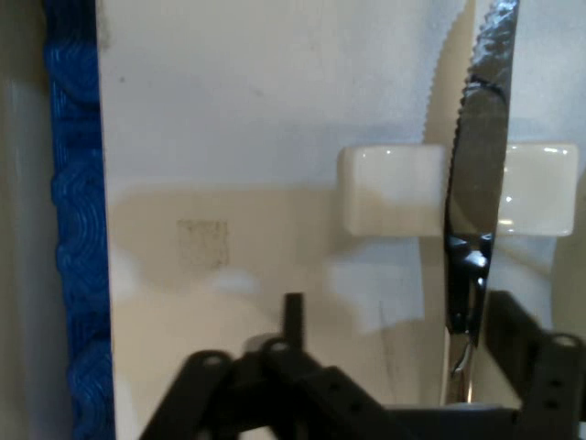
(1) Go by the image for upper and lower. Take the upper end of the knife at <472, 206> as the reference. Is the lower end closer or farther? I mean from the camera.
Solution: farther
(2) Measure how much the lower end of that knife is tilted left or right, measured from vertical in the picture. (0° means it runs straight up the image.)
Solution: left by 6°
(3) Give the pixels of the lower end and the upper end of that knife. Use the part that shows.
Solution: <452, 403> and <495, 0>
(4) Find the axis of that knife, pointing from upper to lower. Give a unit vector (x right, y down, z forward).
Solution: x=-0.03, y=0.97, z=0.24
